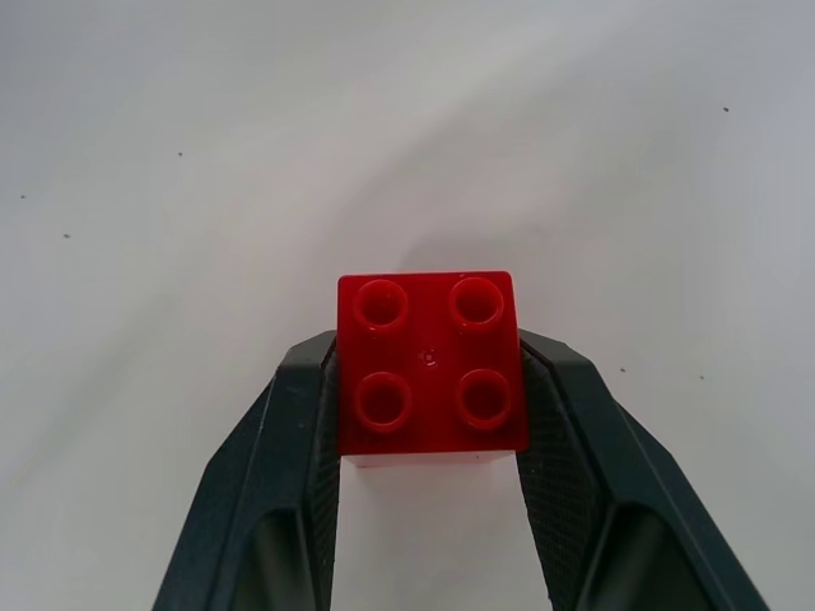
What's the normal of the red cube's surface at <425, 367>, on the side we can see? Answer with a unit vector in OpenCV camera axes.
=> [-0.03, -0.26, -0.96]
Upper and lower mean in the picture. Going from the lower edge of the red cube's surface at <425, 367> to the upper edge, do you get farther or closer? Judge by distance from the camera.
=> farther
